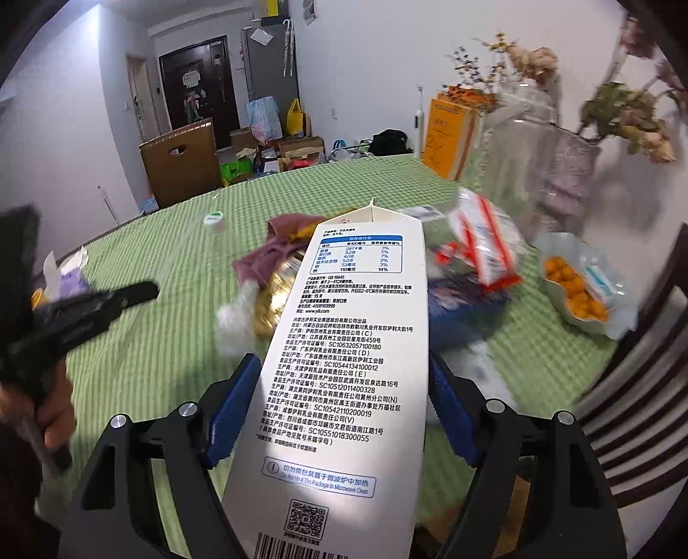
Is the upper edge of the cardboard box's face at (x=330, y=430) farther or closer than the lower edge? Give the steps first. Normal (right, down, forward): x=-0.13, y=-0.71, z=-0.69
Result: farther
